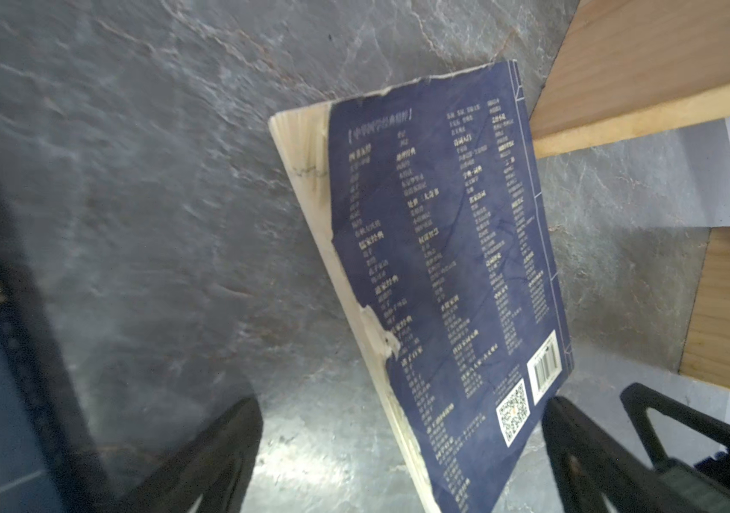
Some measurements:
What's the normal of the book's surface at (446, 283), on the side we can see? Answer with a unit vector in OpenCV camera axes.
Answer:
x=0.47, y=0.06, z=-0.88
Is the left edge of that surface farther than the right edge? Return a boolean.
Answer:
false
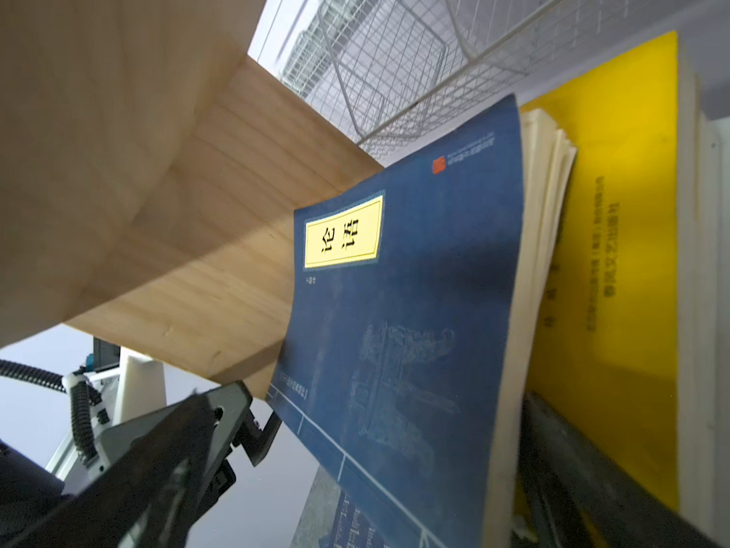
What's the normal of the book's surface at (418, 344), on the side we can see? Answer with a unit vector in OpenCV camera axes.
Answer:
x=-0.85, y=-0.22, z=-0.49
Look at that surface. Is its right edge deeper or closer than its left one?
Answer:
closer
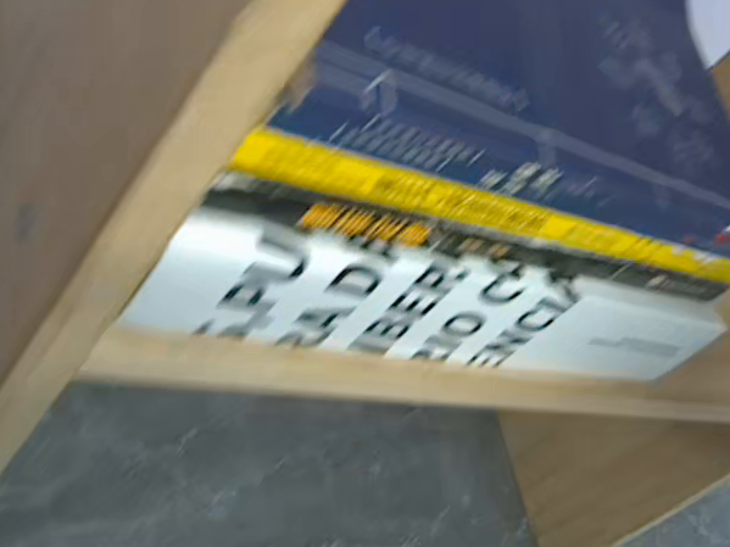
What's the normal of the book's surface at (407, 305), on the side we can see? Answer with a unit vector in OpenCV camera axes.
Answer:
x=0.24, y=0.83, z=-0.50
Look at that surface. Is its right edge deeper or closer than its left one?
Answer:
deeper
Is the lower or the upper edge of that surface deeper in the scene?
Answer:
lower
